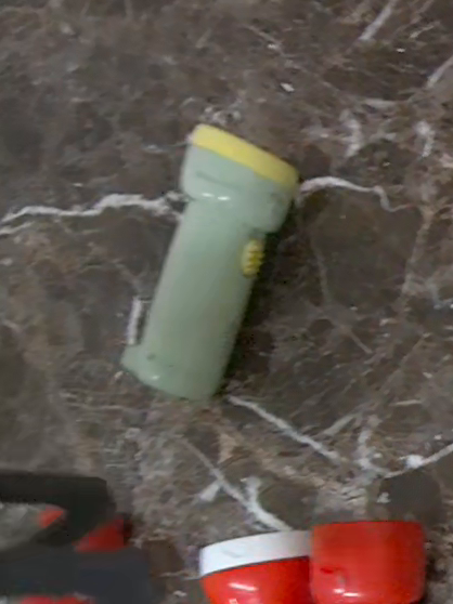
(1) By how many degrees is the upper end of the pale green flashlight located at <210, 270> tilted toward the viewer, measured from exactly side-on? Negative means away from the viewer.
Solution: 6
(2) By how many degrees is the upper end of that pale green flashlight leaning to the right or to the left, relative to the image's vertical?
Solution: 16° right
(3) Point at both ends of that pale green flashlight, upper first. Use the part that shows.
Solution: <247, 142> and <173, 395>
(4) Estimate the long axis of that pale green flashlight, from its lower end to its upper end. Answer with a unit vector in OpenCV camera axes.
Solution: x=0.31, y=-0.94, z=-0.13
